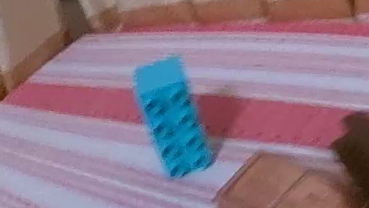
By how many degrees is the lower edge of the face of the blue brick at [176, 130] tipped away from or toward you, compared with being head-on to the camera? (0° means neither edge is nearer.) Away by 29°
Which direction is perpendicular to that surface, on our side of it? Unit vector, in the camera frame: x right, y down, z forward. [0.08, 0.43, -0.90]
